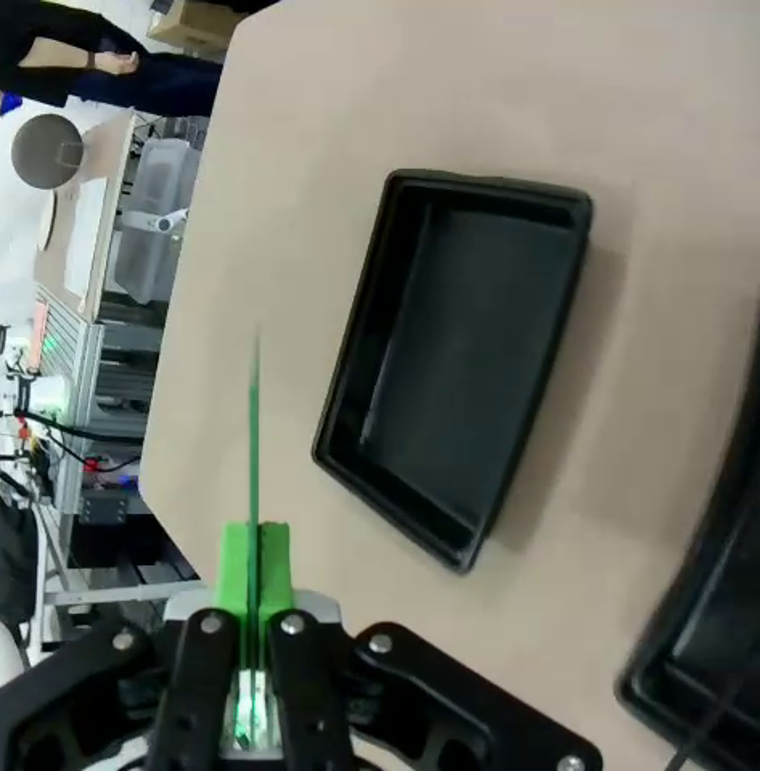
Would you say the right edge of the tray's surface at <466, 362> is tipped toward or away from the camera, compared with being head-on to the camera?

toward the camera

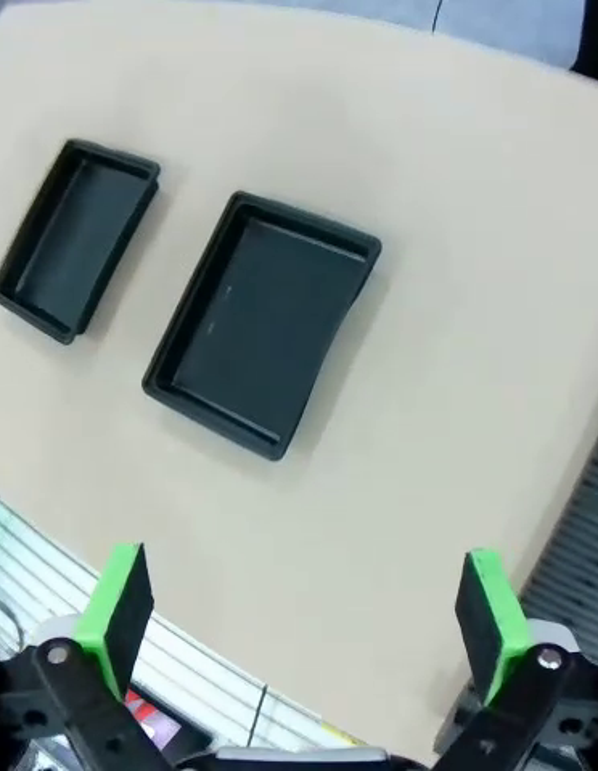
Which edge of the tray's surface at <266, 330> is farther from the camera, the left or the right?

the left edge

